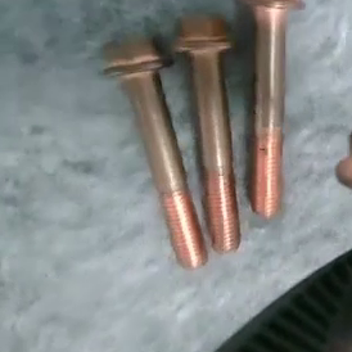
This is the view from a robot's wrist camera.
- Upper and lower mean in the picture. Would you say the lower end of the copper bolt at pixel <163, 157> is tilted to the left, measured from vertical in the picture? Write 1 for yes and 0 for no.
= 0
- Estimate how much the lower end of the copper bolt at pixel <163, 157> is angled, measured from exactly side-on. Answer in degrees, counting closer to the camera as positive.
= -11
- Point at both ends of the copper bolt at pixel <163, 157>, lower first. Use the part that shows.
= <196, 267> and <128, 40>
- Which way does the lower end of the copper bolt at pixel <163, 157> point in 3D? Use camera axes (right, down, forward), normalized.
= (0.25, 0.94, 0.22)
